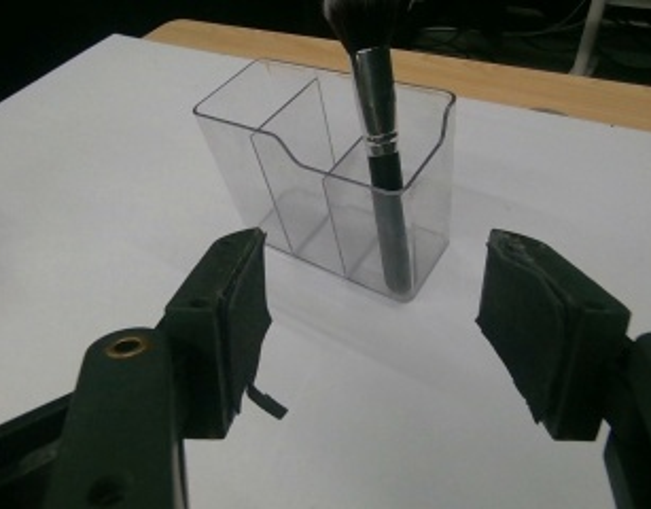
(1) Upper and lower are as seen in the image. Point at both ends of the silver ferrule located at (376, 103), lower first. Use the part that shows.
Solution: (382, 154) and (370, 48)
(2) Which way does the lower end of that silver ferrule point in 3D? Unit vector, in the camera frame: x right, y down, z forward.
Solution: x=0.16, y=0.91, z=0.37
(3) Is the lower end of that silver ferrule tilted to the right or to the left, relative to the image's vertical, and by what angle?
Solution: 7 degrees to the right.
